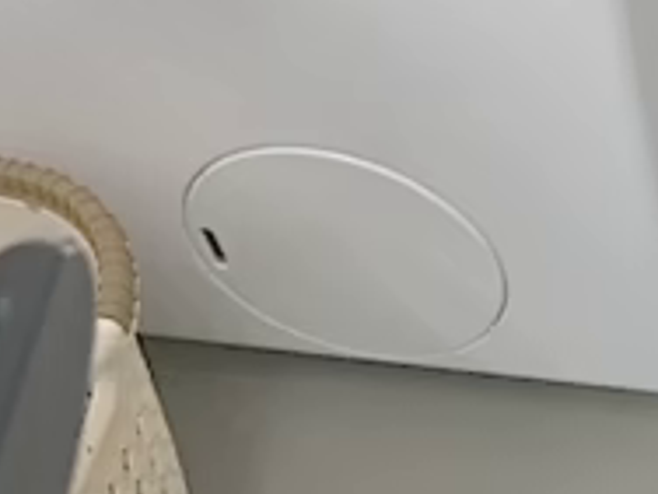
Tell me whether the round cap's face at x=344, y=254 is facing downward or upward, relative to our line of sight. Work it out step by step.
Normal (right, down, forward): x=-0.32, y=0.76, z=-0.57
Result: Downward
